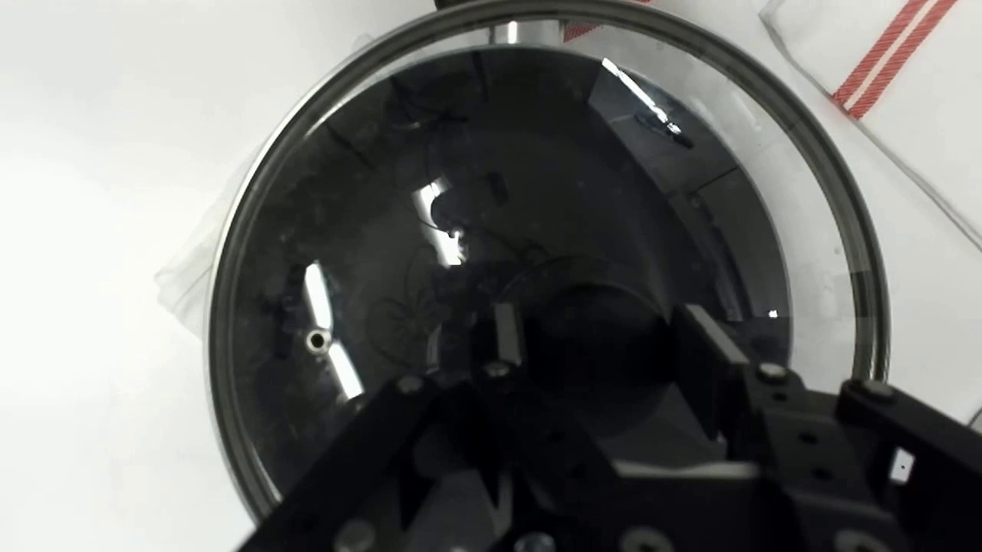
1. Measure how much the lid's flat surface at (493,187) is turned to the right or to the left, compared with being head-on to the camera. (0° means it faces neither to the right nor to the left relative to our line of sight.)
5 degrees right.
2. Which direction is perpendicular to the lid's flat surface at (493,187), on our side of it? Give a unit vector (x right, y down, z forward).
x=0.08, y=-0.02, z=-1.00
